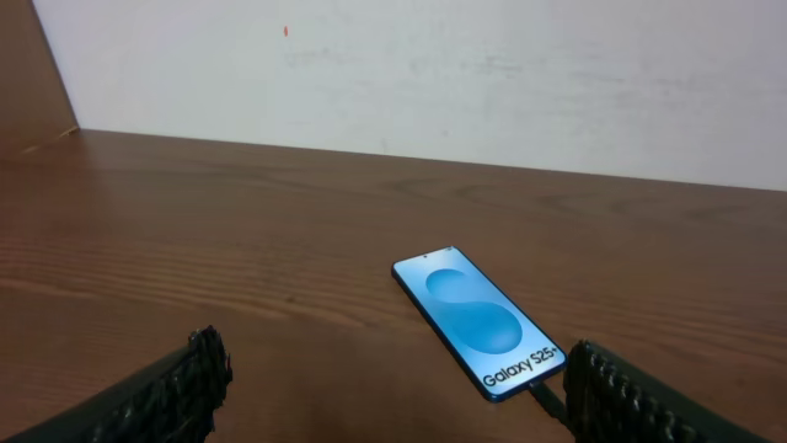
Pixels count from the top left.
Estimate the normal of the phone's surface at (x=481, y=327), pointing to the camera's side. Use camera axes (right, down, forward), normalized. x=0.04, y=-0.84, z=-0.54
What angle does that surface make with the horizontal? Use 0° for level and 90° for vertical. 1 degree
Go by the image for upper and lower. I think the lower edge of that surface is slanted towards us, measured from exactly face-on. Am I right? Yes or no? yes
